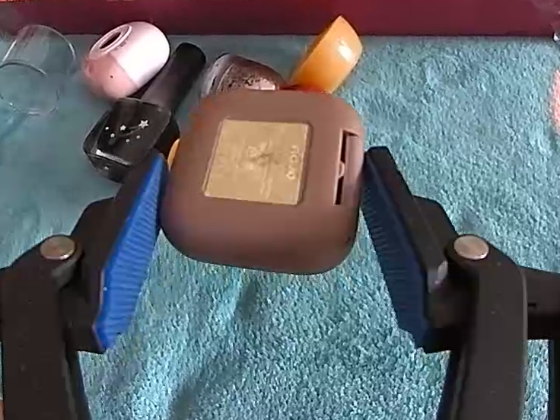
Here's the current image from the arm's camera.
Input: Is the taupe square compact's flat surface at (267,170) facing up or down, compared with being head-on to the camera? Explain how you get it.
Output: Normal (right, down, forward): x=-0.10, y=-0.32, z=-0.94
Result: up
